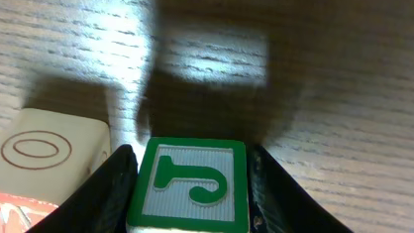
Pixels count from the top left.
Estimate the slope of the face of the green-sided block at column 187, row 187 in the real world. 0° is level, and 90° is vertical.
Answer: 86°
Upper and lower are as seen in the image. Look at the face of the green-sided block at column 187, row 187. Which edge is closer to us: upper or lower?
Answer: Lower
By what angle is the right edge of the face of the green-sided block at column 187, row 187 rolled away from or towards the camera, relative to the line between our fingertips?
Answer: Towards by 2°
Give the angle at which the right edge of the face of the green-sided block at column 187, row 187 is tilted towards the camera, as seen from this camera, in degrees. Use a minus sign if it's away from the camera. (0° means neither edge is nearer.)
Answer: 2
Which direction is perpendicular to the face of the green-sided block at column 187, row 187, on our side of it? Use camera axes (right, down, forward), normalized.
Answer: (0.00, -0.73, -0.69)
